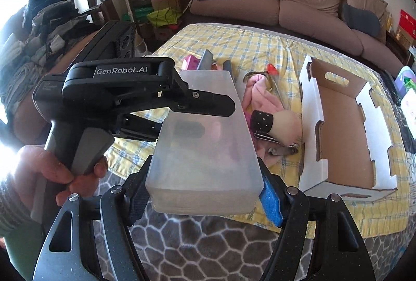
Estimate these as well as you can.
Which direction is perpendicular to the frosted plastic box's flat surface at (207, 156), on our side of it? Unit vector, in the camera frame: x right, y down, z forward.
(0.04, -0.72, -0.69)
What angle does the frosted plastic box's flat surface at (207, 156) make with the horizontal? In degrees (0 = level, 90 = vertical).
18°.
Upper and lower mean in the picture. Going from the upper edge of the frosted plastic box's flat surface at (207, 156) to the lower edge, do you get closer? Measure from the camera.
Yep.
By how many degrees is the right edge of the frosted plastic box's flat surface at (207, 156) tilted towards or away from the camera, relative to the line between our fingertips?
1° away from the camera.
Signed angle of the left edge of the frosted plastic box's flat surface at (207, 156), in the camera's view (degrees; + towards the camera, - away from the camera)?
3
